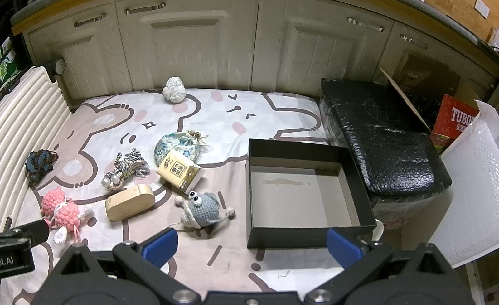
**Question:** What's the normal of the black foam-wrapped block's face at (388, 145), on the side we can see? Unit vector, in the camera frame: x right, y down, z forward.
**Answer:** [-0.03, -0.64, -0.76]

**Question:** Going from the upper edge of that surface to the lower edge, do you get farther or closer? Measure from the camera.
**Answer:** Closer

